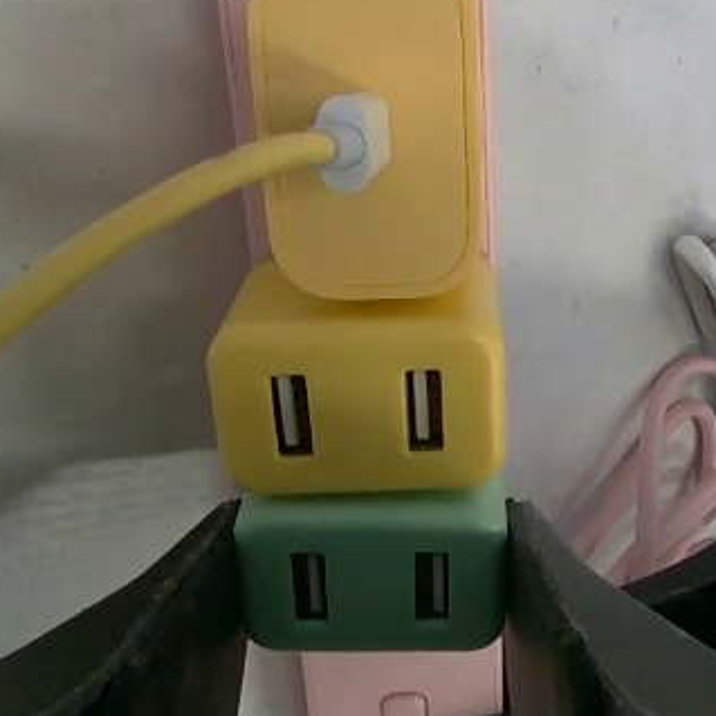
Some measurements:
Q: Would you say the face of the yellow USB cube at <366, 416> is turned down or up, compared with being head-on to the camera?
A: Down.
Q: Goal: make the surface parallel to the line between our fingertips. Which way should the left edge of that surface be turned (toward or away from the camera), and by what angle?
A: Turn it 4° toward the camera.
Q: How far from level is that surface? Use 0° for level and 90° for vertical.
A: 51°.
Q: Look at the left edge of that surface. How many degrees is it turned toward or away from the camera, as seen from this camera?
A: 8° away from the camera.
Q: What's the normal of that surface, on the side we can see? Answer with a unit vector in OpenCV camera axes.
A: (-0.13, 0.35, -0.93)
